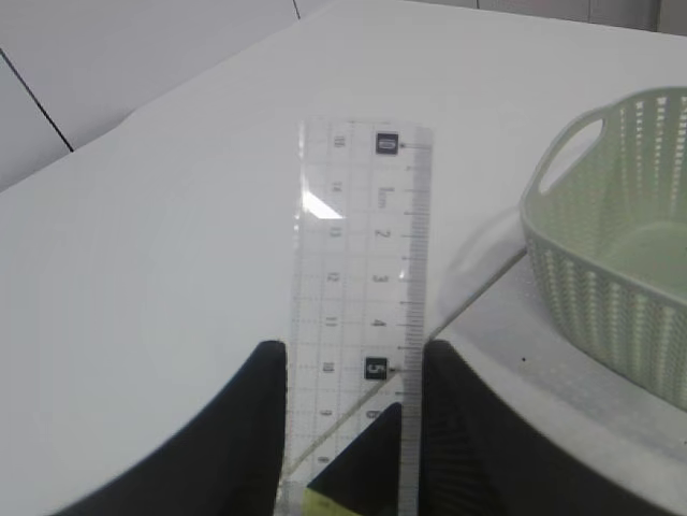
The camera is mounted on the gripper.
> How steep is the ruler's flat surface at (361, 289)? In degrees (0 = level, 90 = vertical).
53 deg.
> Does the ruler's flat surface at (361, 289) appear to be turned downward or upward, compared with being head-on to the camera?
Down.
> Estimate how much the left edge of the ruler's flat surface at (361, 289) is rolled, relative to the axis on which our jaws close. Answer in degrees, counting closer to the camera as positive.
0
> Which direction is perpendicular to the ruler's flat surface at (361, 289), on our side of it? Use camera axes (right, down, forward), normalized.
x=-0.01, y=0.10, z=-0.99
